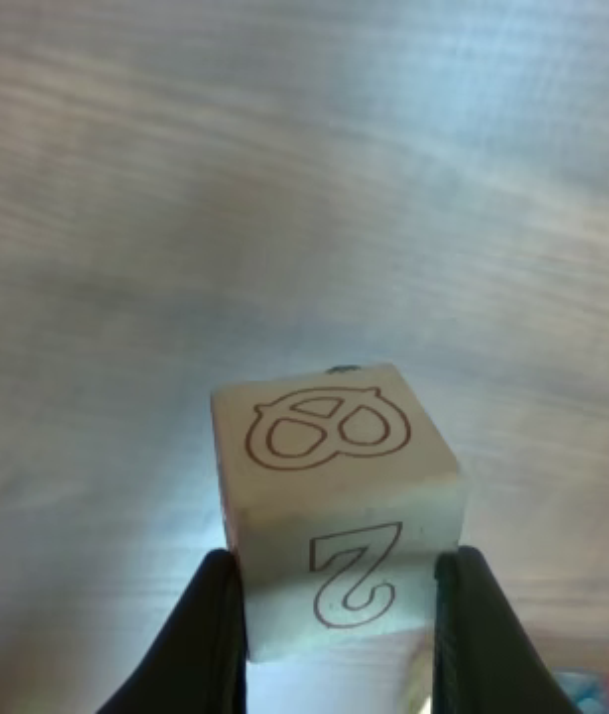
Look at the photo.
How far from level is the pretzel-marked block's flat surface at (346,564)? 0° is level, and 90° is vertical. 15 degrees
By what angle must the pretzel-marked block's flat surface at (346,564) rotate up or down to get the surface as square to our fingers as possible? Turn it 1 degree up
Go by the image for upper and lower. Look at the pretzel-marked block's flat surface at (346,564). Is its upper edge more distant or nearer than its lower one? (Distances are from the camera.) Nearer
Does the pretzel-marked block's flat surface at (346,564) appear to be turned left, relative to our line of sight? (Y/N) N
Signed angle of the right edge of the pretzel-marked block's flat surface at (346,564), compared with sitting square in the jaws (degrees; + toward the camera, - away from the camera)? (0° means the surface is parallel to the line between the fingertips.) -14
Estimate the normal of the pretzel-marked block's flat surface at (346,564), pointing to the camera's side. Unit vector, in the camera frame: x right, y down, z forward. (0.20, 0.44, -0.87)
